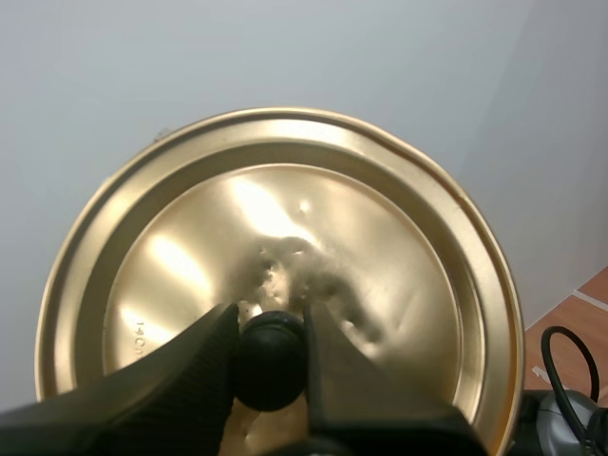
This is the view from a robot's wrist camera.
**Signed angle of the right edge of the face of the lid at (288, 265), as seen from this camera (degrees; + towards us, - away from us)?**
4

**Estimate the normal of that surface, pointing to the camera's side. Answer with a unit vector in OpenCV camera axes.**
(-0.04, -0.07, -1.00)

